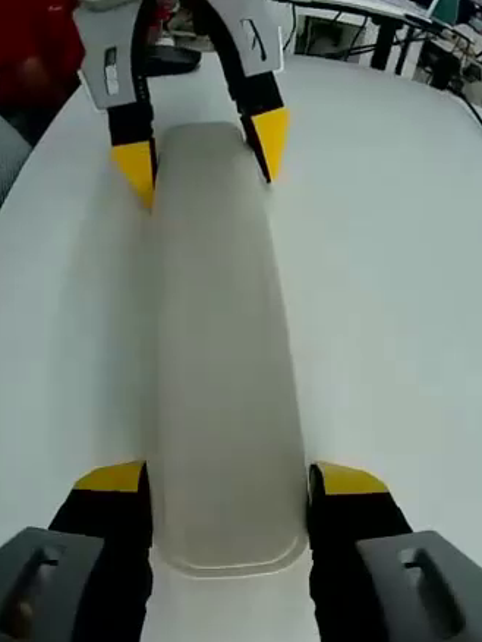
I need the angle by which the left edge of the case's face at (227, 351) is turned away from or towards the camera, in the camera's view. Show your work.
Normal (right, down, forward): [0.07, -0.38, -0.92]
Result: 2° towards.
